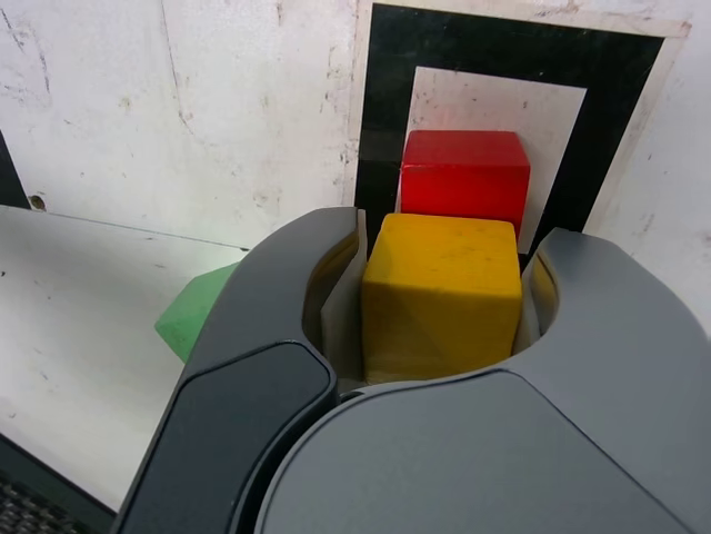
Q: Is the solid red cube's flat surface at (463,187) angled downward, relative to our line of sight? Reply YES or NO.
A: YES
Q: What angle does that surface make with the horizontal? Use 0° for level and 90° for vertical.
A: 8°
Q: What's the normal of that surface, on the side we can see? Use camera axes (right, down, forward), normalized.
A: (-0.17, 0.42, -0.89)
